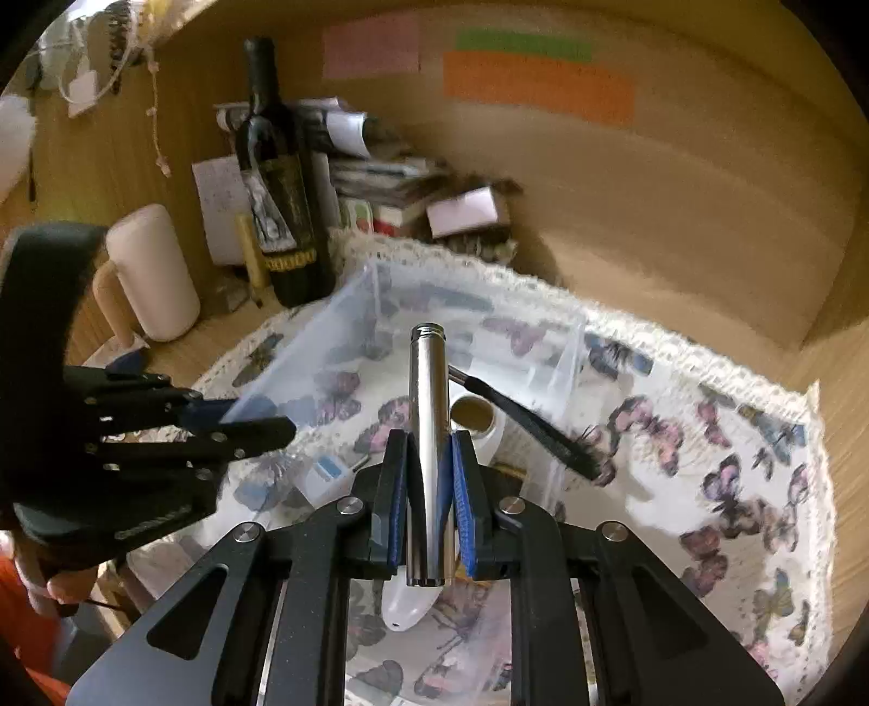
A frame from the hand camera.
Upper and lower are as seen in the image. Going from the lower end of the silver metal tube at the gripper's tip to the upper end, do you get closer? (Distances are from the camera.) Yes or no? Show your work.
Ends: upper (427, 323); lower (432, 586)
Axis, lower to upper (right, down, forward): x=-0.03, y=-0.79, z=0.61
Result: No.
